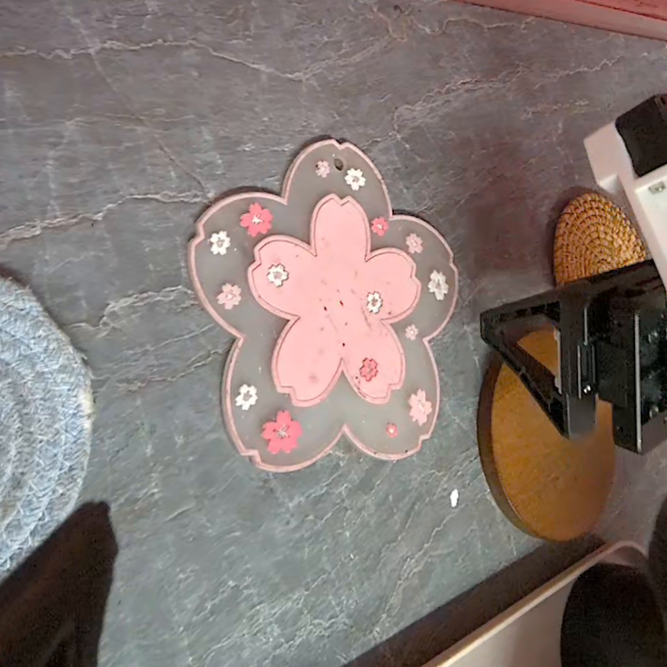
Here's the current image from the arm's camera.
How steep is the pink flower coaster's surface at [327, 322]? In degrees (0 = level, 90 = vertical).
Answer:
1°
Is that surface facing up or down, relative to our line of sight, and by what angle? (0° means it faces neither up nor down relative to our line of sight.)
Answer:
Up by 6°
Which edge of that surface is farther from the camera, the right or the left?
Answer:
Right
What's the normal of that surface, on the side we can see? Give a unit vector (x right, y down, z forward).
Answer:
x=0.51, y=-0.07, z=-0.86
